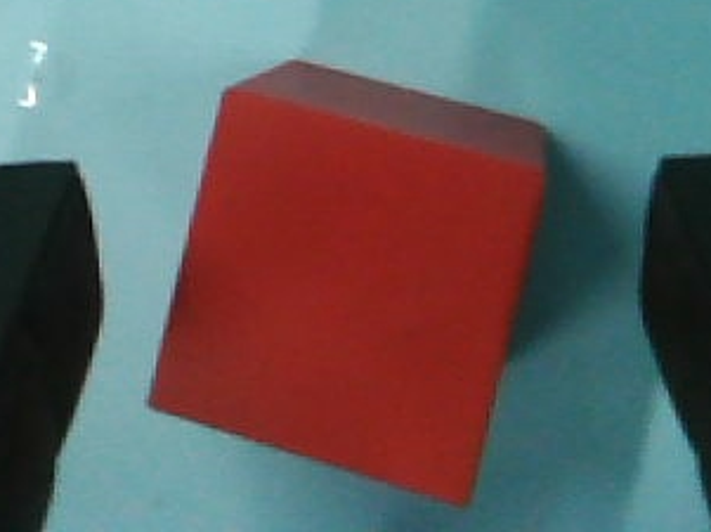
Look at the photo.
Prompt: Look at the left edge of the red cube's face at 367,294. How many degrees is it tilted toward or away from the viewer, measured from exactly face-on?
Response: 8 deg away from the viewer

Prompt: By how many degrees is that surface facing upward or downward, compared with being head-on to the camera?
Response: 13 deg downward

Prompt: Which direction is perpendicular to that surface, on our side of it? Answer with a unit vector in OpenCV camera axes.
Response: x=-0.14, y=0.20, z=-0.97

